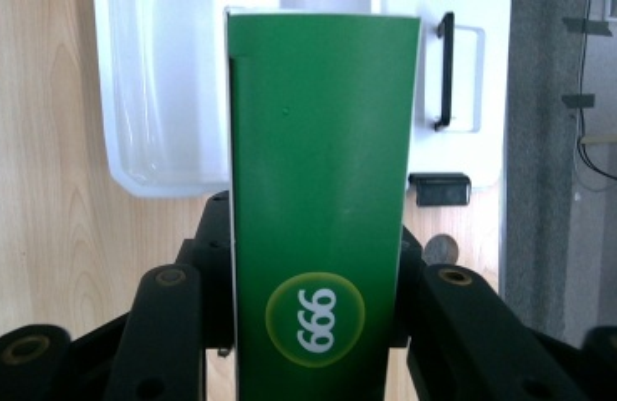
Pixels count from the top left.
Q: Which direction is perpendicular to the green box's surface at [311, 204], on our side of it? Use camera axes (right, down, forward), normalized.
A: [0.14, 0.25, -0.96]
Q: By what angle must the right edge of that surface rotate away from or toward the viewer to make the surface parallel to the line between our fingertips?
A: Turn it 1 degree toward the viewer
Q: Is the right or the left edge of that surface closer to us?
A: The left edge
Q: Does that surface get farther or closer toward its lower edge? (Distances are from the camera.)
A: Farther
